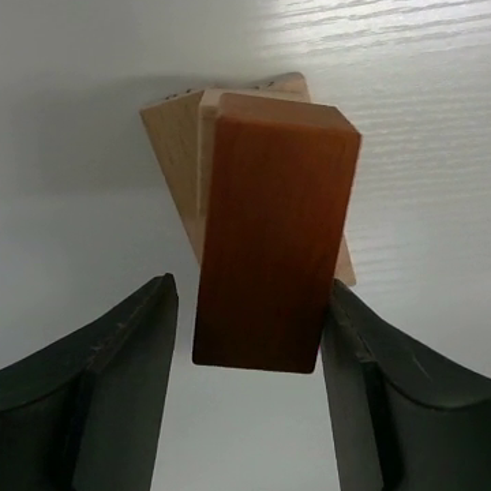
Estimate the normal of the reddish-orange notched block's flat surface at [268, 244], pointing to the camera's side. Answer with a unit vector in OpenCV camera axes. x=0.00, y=0.40, z=-0.91
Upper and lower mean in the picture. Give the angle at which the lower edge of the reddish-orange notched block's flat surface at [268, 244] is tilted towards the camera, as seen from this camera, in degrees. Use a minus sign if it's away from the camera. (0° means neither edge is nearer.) -24
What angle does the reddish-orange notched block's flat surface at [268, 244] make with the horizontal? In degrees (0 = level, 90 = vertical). 2 degrees
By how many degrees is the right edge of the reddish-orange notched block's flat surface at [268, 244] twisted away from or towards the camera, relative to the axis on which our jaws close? away from the camera by 2 degrees
